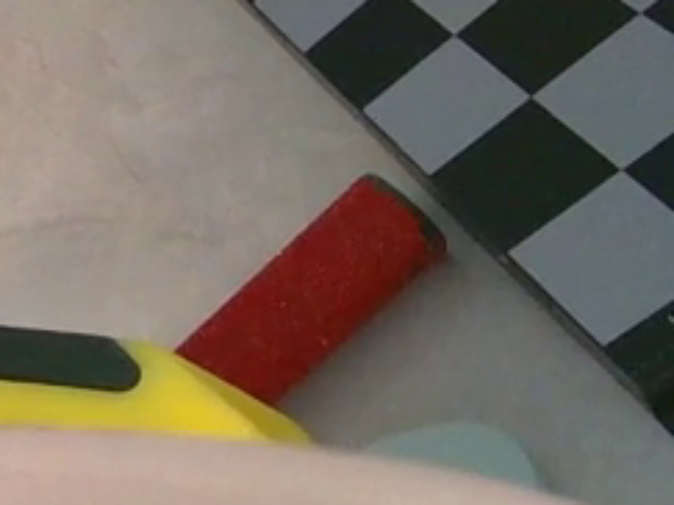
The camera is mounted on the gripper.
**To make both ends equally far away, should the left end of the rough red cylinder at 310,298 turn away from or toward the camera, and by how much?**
0°

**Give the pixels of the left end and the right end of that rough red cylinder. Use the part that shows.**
212,387 and 413,205

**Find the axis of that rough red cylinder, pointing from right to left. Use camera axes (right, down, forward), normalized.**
[-0.71, 0.70, -0.04]

